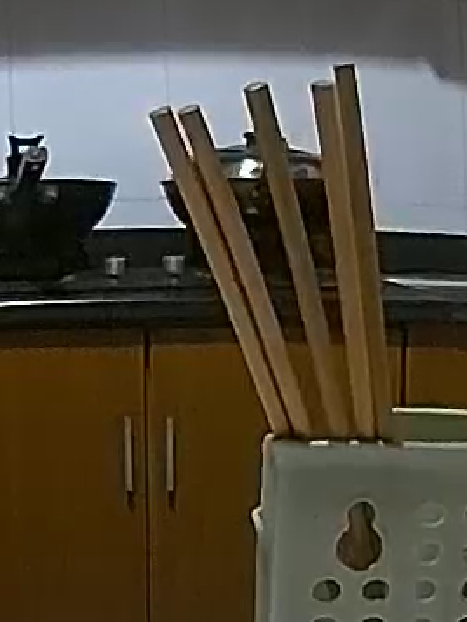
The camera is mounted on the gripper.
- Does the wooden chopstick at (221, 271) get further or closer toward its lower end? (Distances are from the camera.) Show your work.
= Ends: lower (282, 435); upper (156, 108)
Axis, upper to lower (right, down, forward): [0.31, 0.84, 0.44]
Result: further
